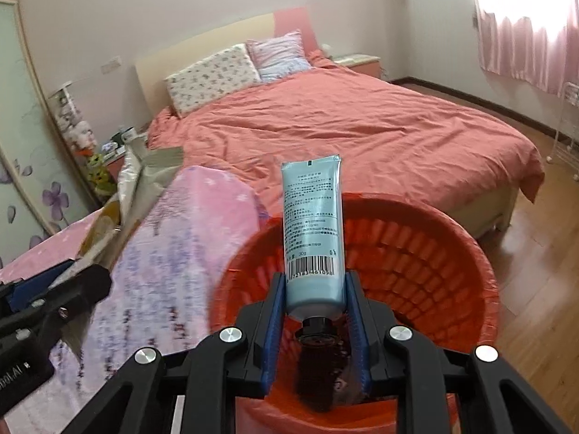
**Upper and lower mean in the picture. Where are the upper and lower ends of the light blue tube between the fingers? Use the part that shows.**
<313, 155> and <312, 320>

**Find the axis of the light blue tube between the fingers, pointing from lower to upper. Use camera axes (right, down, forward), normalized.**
x=0.06, y=-0.79, z=0.62

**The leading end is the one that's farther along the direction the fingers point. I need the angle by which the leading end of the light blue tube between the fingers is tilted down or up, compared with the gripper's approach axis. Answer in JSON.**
{"direction": "up", "degrees": 36}

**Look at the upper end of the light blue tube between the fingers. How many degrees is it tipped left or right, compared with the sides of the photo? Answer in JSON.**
{"direction": "none", "degrees": 0}

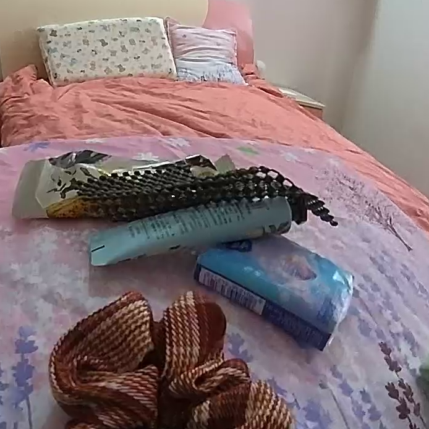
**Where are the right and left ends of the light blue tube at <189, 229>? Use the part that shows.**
<292, 213> and <87, 251>

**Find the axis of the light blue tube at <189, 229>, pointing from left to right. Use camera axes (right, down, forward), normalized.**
x=0.96, y=-0.19, z=0.20

